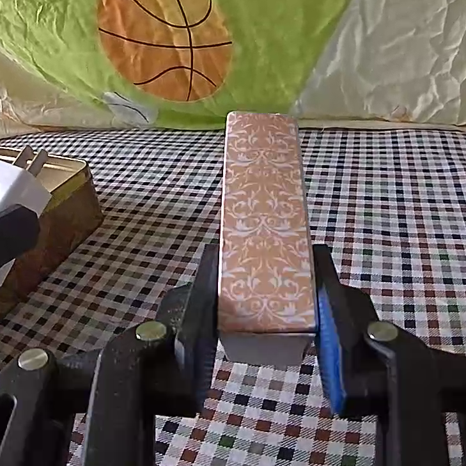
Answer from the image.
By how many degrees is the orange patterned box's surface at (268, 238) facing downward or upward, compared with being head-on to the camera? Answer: up by 29 deg
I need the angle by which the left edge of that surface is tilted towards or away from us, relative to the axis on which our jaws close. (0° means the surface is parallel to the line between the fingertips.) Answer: towards by 1 deg
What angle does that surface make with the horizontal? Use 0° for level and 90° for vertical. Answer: 24 deg
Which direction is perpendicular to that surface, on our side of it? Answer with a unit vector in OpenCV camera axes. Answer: [-0.04, -0.50, -0.87]
